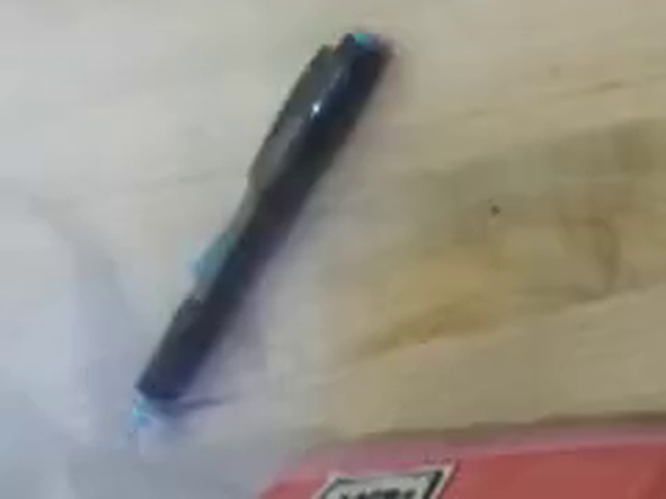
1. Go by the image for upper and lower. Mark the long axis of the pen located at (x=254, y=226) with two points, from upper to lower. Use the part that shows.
(x=365, y=30) and (x=139, y=430)
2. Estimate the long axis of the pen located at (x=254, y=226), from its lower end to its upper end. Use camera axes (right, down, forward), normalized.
(0.46, -0.83, -0.31)
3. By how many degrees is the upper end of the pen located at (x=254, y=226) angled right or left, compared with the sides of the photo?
Right by 30 degrees.
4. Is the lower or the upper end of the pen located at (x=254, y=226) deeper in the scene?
The lower end.
